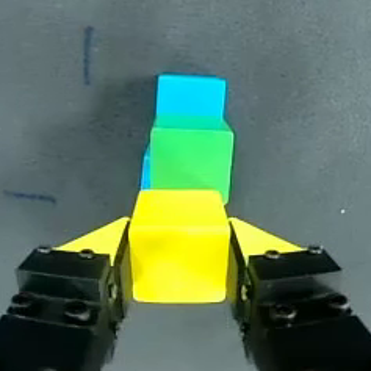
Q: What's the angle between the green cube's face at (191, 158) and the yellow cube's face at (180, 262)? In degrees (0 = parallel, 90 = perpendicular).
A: 2°
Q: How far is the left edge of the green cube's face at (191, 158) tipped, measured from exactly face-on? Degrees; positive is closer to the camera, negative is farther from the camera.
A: 2
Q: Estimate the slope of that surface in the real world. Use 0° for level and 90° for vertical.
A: 1°
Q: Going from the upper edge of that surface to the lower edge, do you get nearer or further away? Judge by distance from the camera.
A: further away
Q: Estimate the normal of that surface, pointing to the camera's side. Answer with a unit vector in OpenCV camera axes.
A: x=0.02, y=0.36, z=-0.93
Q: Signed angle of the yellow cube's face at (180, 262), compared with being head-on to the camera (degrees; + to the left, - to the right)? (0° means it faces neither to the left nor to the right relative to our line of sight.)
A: 2
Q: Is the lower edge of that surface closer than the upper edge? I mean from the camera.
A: no
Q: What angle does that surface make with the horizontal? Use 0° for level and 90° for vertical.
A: 2°
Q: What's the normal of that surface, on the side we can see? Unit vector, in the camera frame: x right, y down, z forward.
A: x=-0.01, y=0.34, z=-0.94
